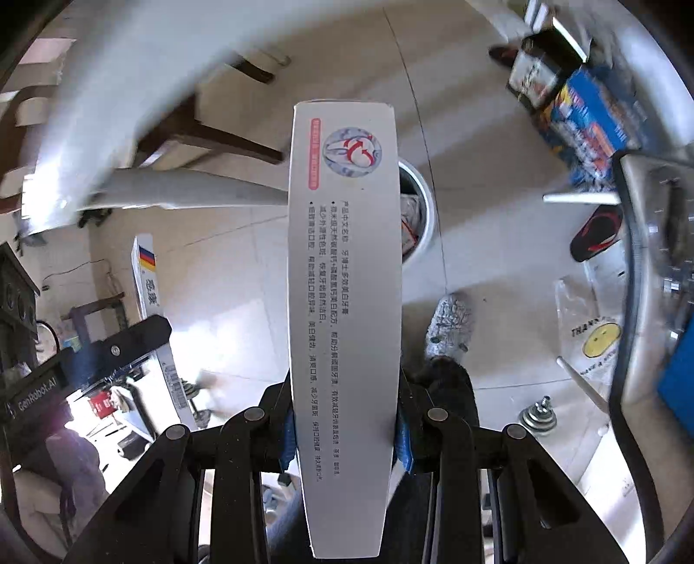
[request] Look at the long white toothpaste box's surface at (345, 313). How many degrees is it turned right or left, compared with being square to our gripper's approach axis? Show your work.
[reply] Normal (right, down, forward): [0.09, 0.05, -1.00]
Fingers: [-0.01, -0.20, 0.98]
Result: right by 4 degrees
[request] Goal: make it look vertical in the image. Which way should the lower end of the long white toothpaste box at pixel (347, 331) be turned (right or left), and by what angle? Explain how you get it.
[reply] Ends: lower (345, 559); upper (347, 100)
Result: 0 degrees
